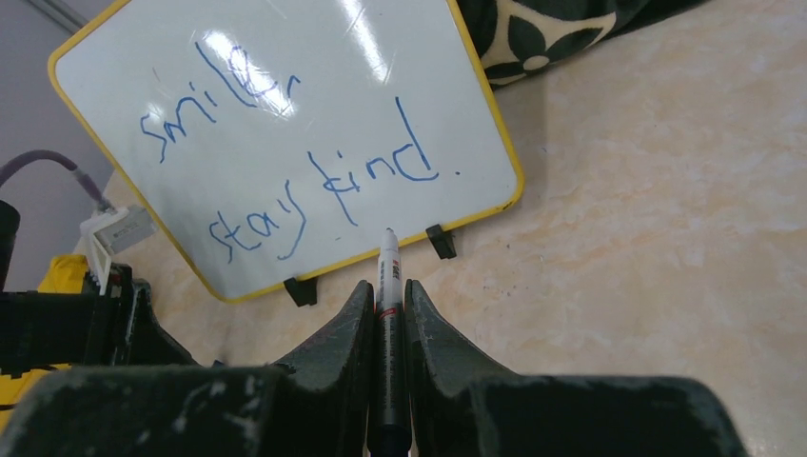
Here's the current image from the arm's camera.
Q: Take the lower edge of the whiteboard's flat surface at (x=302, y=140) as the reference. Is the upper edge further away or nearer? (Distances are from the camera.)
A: Nearer
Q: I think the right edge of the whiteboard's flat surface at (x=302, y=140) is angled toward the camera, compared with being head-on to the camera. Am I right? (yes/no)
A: Yes
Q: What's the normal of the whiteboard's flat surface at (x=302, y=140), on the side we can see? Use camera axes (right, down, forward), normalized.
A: (-0.21, 0.44, -0.87)
